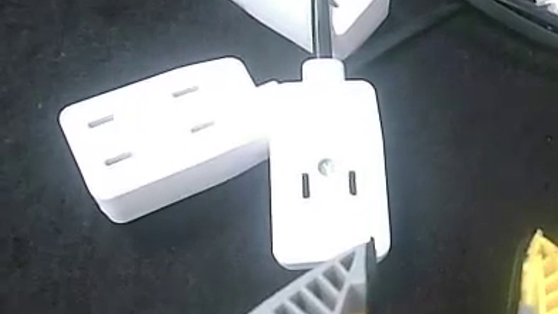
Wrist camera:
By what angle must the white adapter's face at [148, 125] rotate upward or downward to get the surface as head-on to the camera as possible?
turn it 30° down
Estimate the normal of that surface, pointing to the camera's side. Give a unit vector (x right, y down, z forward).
[-0.05, -0.45, -0.89]
